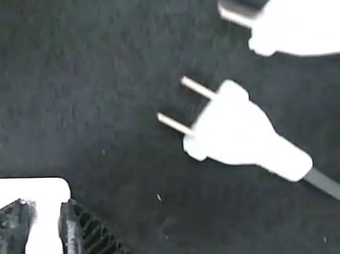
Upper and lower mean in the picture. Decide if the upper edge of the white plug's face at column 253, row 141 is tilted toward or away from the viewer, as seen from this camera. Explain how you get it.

Normal (right, down, forward): (0.28, 0.39, -0.88)
Result: toward

